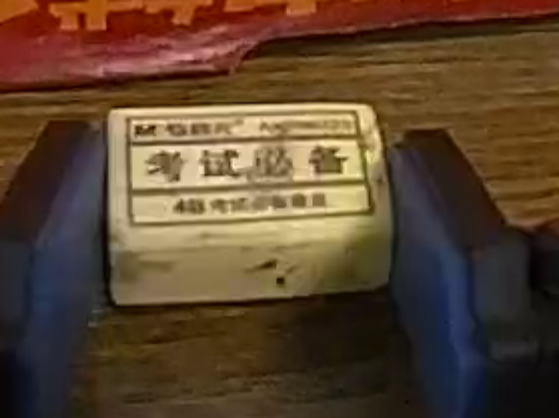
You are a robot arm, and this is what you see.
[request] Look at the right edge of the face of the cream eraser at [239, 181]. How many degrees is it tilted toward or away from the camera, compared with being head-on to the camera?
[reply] away by 2°
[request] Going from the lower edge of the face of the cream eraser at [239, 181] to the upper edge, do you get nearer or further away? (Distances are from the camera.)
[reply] further away
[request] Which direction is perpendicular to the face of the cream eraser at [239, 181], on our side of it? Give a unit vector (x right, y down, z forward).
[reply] x=0.05, y=-0.66, z=-0.75
